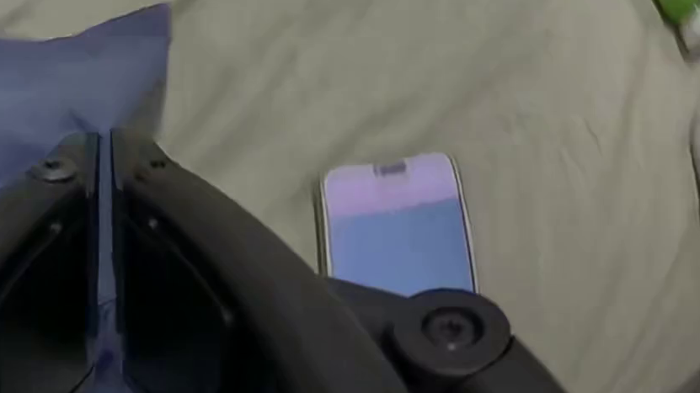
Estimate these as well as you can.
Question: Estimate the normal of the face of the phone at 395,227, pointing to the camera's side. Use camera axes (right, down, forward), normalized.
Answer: x=0.25, y=-0.25, z=-0.94

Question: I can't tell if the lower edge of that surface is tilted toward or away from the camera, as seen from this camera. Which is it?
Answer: toward

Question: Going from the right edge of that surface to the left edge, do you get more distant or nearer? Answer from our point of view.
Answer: nearer

